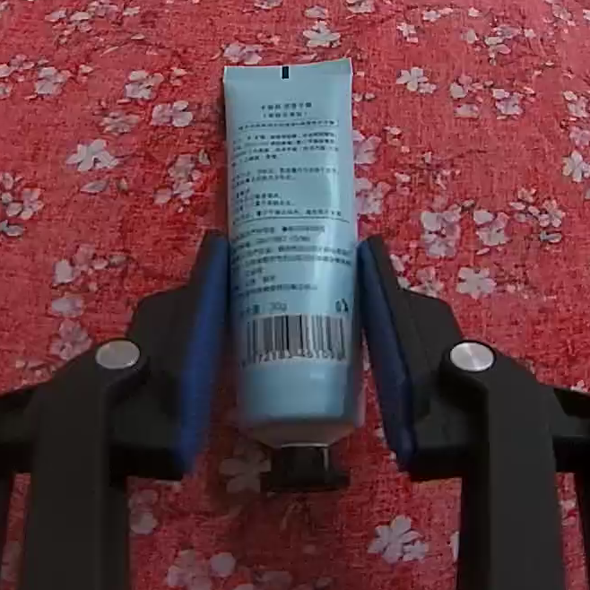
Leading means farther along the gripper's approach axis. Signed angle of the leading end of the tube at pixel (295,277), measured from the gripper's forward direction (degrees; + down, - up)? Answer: -36
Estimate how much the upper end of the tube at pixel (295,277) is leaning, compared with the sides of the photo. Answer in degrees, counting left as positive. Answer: 1
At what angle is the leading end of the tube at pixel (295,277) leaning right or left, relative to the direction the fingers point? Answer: Left by 1°
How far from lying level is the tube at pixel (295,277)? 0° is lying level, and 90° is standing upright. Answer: 0°
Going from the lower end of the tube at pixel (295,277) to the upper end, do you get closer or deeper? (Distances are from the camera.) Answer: Deeper
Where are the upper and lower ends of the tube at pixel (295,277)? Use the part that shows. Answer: (290,61) and (300,490)
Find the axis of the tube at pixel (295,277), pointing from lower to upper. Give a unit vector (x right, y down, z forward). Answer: x=-0.02, y=-0.93, z=0.36
